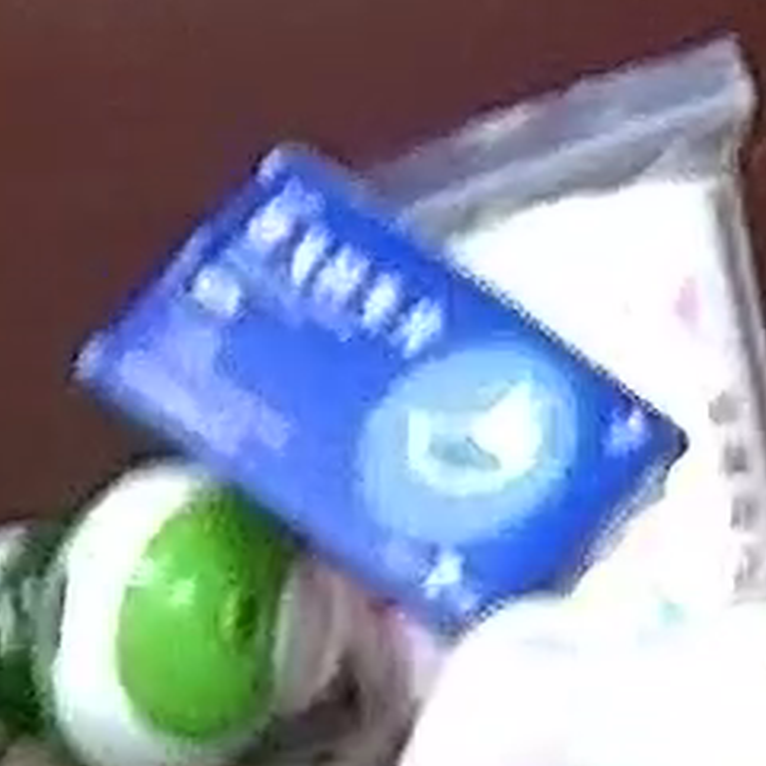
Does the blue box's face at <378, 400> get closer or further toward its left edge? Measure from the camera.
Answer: Further
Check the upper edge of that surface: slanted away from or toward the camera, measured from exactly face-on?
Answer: Away from the camera
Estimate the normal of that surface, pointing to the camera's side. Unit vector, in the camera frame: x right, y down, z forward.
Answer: x=-0.24, y=-0.40, z=-0.88
